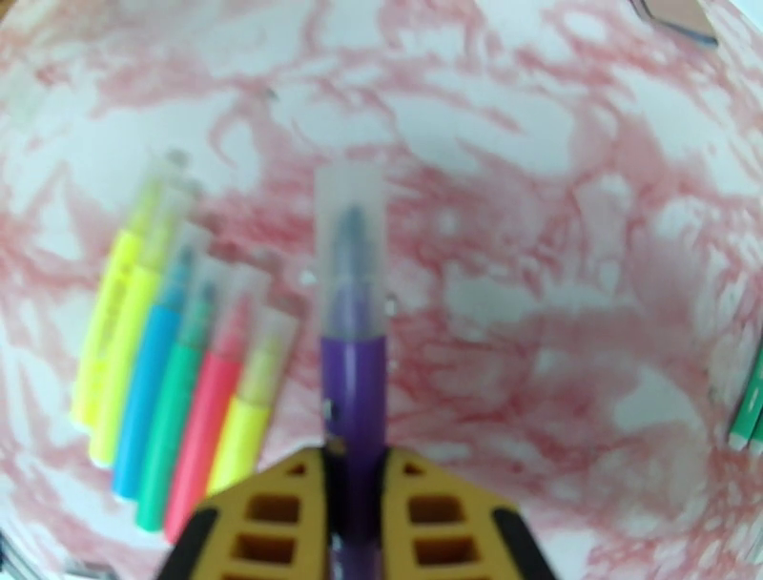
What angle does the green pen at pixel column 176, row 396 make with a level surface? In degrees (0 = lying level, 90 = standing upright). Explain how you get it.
Ends: upper column 220, row 259; lower column 146, row 530
Axis, lower to upper (right, down, forward): [0.32, -0.94, 0.13]
Up: [-0.03, -0.11, -0.99]
Result: 2 deg
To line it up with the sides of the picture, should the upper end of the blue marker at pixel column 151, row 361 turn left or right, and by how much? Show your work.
Ends: upper column 197, row 225; lower column 124, row 498
Result: turn it left by 15 deg
